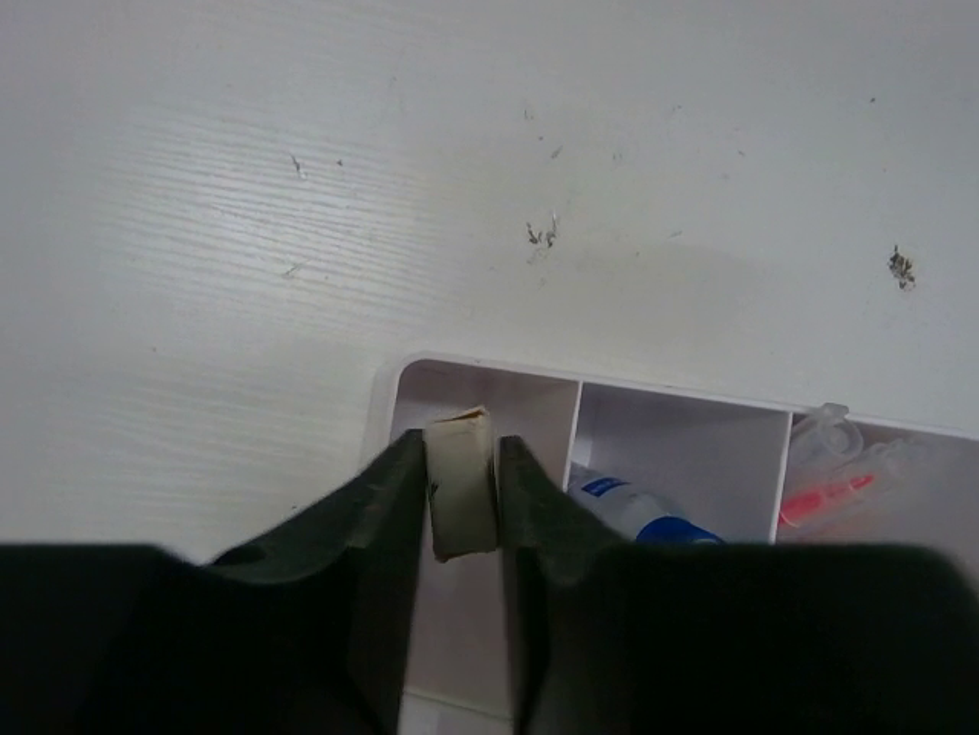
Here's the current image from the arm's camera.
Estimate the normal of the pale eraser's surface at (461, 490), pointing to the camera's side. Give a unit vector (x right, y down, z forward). (0.08, -0.14, -0.99)
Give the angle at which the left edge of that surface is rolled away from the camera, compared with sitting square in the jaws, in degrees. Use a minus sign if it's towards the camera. -4
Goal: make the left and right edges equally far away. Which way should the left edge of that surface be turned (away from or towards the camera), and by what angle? turn it 2 degrees away from the camera
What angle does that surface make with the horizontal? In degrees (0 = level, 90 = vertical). 14 degrees
